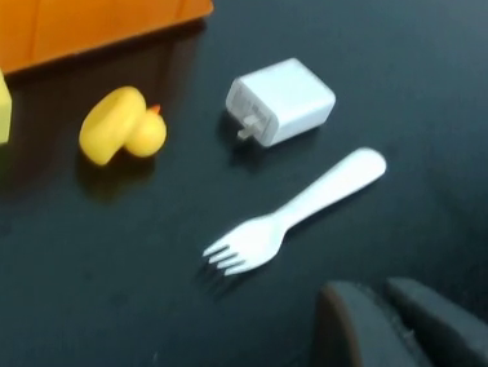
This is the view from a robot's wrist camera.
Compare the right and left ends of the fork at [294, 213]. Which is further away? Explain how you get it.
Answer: Ends: right [379, 153]; left [214, 271]
Axis, left to right (right, down, forward): [0.65, -0.44, 0.63]
Result: right
